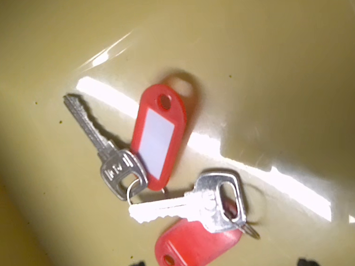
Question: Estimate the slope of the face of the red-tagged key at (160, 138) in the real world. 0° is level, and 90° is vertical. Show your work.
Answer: Normal (right, down, forward): [-0.38, 0.42, -0.83]
Up: [-0.35, 0.33, -0.87]
Result: 6°

